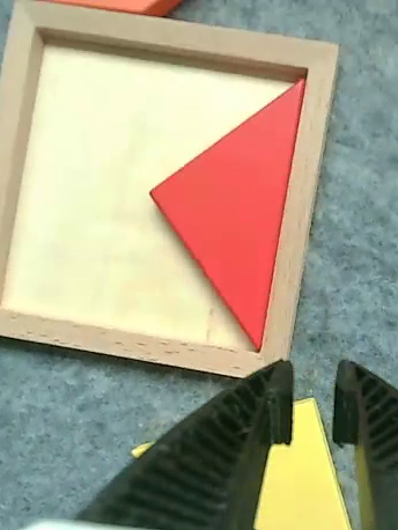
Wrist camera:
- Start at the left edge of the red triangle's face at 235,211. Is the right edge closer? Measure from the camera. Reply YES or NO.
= YES
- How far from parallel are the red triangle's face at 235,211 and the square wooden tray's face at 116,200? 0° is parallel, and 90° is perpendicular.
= 1°
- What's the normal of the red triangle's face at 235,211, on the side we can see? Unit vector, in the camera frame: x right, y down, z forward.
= [-0.27, -0.06, -0.96]
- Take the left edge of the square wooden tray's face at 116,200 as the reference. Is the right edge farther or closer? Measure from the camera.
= closer
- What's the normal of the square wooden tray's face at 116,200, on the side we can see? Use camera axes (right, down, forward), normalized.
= [-0.29, -0.06, -0.96]
